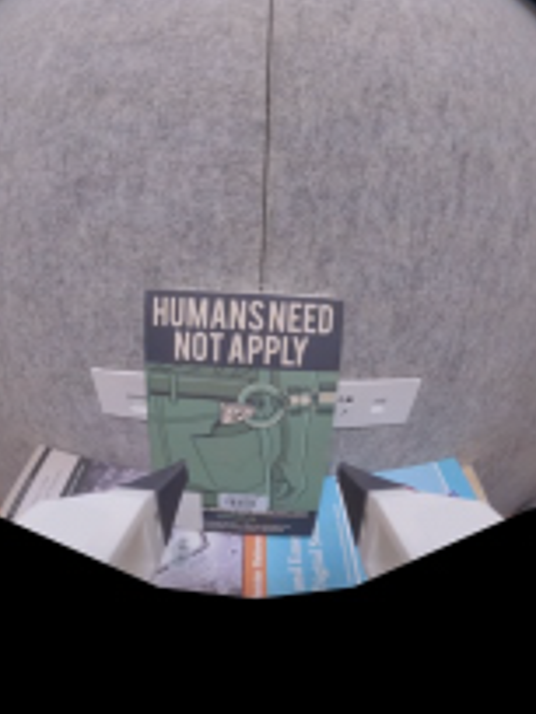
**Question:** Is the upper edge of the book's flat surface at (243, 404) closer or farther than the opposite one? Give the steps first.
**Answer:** Normal (right, down, forward): [0.01, 0.21, -0.98]
Result: closer

